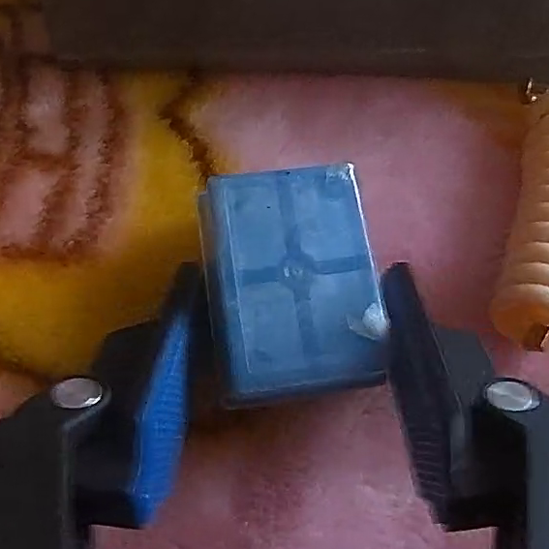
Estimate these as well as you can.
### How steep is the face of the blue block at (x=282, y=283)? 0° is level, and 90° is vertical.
9 degrees

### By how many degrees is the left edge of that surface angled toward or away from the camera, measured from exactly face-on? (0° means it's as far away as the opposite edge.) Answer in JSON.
{"direction": "toward", "degrees": 6}

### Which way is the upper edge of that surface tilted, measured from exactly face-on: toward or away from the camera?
away

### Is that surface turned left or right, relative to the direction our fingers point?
right

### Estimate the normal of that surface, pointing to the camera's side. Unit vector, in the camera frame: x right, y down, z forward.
[0.09, -0.28, -0.96]

